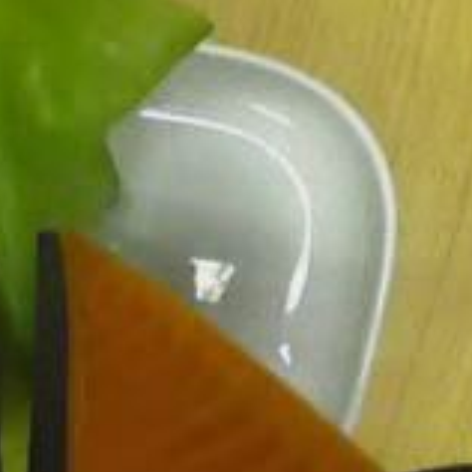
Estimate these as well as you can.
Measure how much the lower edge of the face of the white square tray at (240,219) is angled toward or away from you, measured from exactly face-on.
2 degrees away from me

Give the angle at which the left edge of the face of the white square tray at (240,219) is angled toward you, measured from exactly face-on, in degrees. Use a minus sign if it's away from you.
6

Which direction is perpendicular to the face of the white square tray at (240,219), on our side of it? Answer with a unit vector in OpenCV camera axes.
[0.11, 0.05, -0.99]

